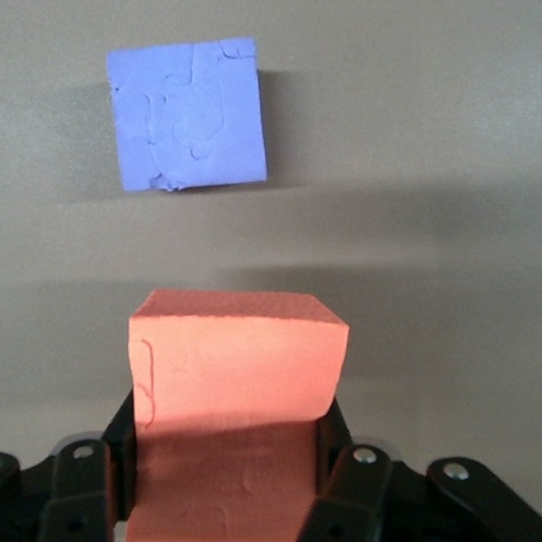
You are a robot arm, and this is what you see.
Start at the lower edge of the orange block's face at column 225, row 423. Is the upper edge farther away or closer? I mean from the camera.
closer

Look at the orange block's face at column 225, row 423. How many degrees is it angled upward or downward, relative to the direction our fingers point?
0°

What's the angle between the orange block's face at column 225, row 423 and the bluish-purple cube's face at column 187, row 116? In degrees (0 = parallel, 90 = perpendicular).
5°

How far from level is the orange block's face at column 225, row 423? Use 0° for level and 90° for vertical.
5°

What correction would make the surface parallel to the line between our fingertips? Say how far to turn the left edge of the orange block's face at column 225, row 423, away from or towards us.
turn it away from us by 5°

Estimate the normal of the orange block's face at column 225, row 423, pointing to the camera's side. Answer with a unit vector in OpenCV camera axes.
(0.10, 0.15, -0.98)

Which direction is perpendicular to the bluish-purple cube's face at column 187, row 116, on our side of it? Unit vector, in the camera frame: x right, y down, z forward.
(0.04, 0.21, -0.98)

